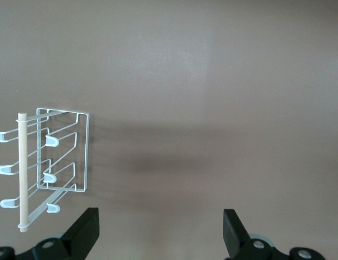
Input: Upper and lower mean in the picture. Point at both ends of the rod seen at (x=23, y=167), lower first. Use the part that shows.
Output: (x=24, y=225) and (x=22, y=112)
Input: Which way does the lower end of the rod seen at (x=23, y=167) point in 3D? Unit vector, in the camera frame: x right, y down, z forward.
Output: [-0.15, 0.96, 0.23]
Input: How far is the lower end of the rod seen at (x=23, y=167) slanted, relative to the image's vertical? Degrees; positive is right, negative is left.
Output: 1
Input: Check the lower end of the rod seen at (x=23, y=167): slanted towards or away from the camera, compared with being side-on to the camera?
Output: Away
